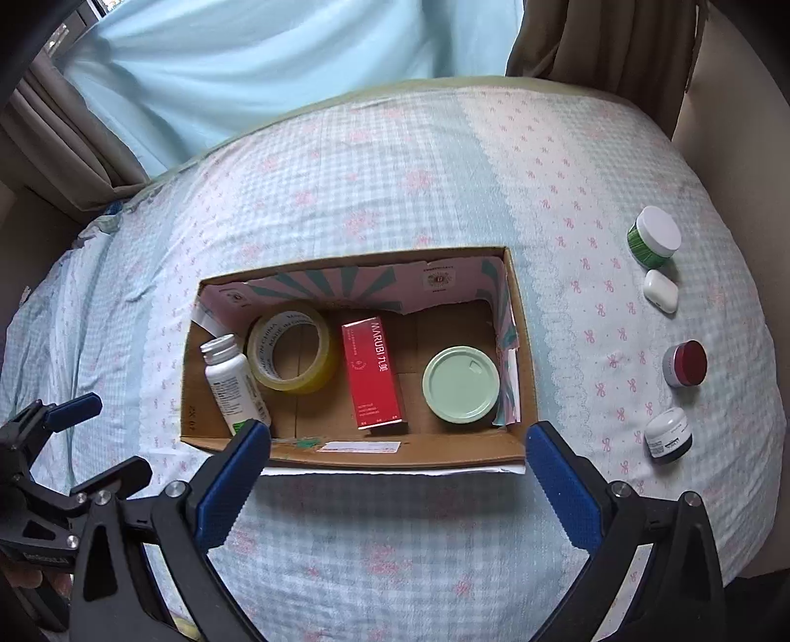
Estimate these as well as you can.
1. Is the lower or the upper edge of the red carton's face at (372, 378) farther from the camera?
upper
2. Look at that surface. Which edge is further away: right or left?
left
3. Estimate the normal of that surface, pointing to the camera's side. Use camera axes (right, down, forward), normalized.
(-0.18, -0.34, -0.92)
